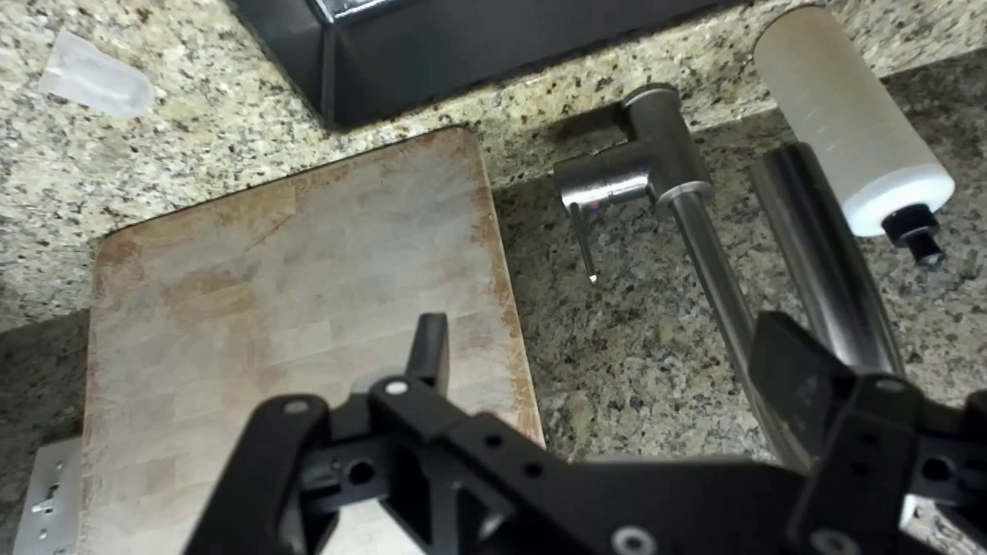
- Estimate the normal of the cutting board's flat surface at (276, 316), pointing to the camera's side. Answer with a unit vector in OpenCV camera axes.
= [-0.25, -0.30, -0.92]
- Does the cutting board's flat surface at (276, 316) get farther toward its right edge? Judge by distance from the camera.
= no
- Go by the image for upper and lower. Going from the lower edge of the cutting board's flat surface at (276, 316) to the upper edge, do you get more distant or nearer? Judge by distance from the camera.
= more distant
